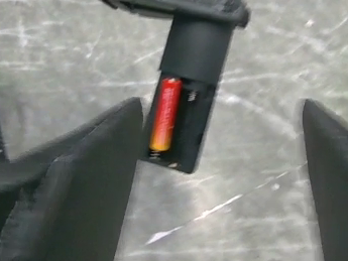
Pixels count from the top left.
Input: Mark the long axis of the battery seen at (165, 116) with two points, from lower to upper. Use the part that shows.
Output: (158, 156) and (172, 77)
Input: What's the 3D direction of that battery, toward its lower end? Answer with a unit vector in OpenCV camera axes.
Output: (-0.16, 0.97, 0.20)
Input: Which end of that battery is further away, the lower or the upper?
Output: The lower end.
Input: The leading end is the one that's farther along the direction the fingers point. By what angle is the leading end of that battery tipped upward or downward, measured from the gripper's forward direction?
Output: Upward by 40 deg.
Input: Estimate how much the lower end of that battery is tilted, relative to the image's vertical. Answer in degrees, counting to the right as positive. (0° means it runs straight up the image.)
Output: -10
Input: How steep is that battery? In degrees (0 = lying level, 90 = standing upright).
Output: 35 deg.
